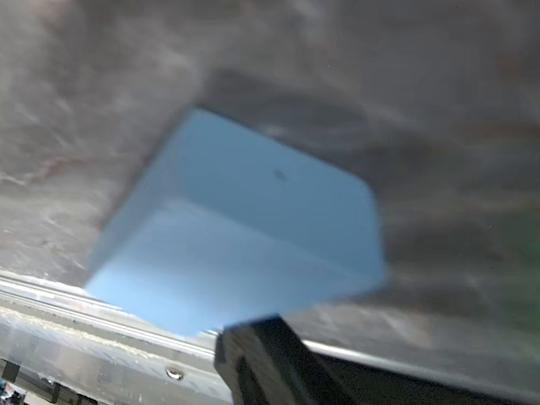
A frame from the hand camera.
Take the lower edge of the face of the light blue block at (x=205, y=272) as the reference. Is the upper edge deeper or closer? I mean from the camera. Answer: closer
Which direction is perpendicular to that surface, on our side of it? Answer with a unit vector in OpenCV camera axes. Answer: x=-0.05, y=0.84, z=-0.54
